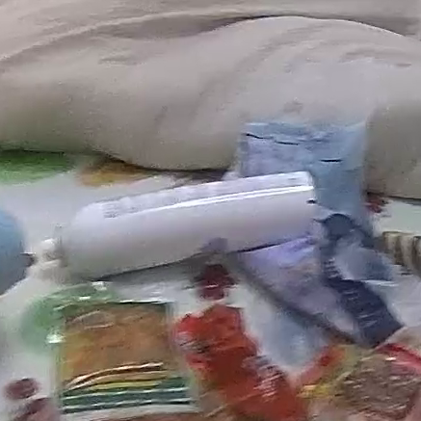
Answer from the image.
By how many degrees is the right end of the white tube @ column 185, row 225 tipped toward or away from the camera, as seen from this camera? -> 5 deg away from the camera
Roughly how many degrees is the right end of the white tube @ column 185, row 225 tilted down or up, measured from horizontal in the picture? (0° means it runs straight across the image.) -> 11 deg up
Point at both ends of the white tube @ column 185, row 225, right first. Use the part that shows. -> column 318, row 202 and column 55, row 253
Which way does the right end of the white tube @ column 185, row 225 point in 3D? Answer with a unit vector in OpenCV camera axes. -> [0.98, -0.13, 0.11]
